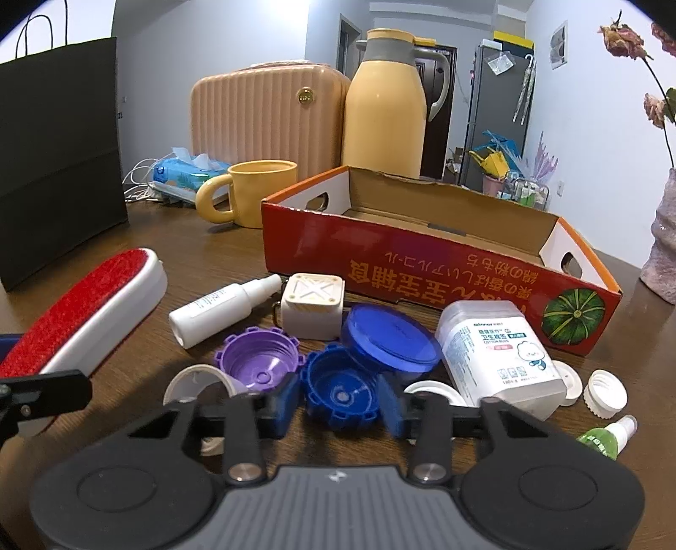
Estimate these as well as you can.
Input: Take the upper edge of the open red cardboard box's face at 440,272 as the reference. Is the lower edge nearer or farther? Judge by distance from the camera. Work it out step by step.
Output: Normal (right, down, forward): x=-0.36, y=0.49, z=-0.79
Result: farther
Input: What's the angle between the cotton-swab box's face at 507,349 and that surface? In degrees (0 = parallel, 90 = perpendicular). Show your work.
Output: Normal (right, down, forward): x=0.05, y=-0.83, z=-0.56
Other normal: x=-0.36, y=0.49, z=-0.79
Result: 89°
